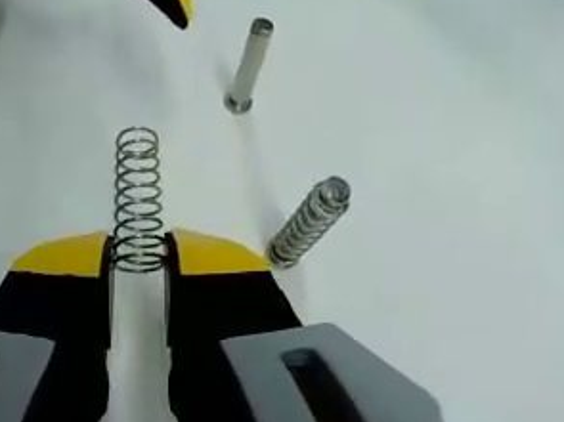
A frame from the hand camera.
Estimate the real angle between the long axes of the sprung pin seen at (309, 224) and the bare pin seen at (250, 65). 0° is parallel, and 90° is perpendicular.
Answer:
3°
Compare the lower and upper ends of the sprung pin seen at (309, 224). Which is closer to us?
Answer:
upper
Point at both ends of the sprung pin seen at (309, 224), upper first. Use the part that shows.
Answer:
(344, 180) and (271, 266)
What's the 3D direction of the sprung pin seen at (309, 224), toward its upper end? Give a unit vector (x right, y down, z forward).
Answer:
x=0.35, y=-0.50, z=-0.80
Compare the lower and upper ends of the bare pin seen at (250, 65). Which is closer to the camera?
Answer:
upper
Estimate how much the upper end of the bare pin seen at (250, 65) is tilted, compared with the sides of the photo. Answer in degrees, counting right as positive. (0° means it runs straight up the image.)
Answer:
19
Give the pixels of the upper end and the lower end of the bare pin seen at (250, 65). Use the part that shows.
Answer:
(265, 18) and (233, 112)
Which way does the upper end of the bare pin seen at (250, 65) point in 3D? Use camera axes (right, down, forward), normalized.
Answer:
x=0.35, y=-0.45, z=-0.82
